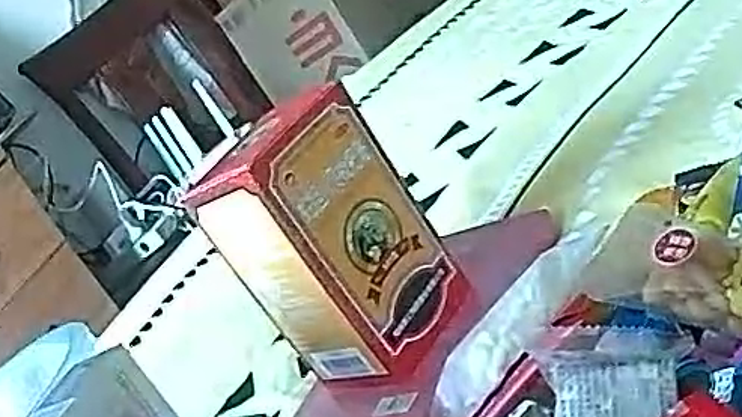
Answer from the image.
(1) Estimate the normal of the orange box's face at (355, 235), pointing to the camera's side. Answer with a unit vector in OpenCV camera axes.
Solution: (0.59, -0.14, -0.80)
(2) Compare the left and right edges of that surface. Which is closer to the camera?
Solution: the left edge
